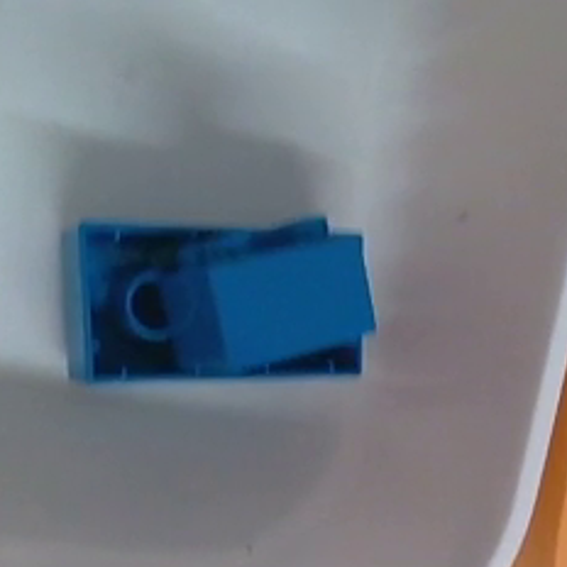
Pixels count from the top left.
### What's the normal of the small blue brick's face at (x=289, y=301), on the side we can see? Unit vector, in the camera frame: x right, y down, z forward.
x=0.41, y=-0.05, z=-0.91

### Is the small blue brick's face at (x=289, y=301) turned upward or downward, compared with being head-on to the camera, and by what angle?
2° up.

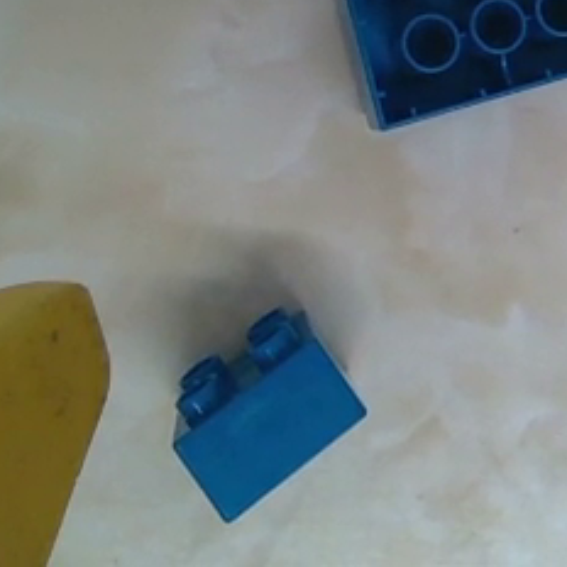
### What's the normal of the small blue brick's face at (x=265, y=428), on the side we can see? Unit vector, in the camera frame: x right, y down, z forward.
x=0.03, y=0.14, z=-0.99

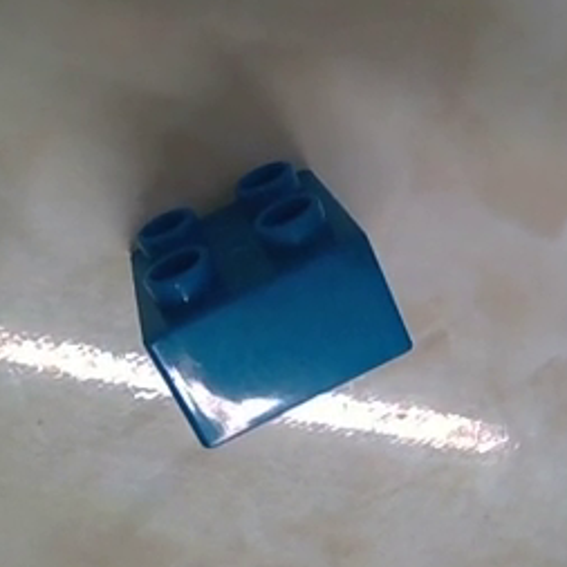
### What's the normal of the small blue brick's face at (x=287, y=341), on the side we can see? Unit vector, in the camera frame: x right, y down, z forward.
x=0.19, y=0.37, z=-0.91

